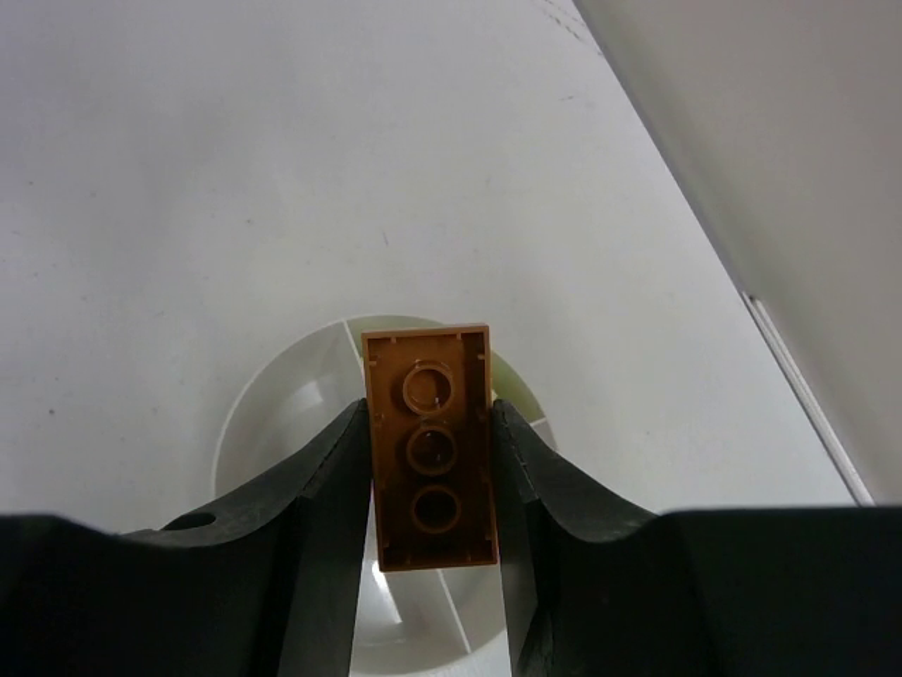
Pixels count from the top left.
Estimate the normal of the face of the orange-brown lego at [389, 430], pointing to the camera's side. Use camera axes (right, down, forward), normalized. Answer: x=0.07, y=0.06, z=-1.00
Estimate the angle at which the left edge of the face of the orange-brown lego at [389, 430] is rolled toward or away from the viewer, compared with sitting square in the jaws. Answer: 5° toward
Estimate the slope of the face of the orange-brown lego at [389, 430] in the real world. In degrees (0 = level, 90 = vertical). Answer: 28°
